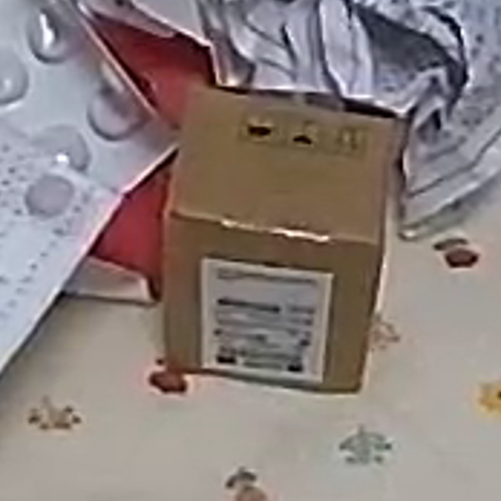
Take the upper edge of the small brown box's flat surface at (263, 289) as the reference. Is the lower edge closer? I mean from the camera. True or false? False.
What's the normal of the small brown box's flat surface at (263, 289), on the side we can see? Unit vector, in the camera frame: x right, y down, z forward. (-0.13, 0.82, -0.56)
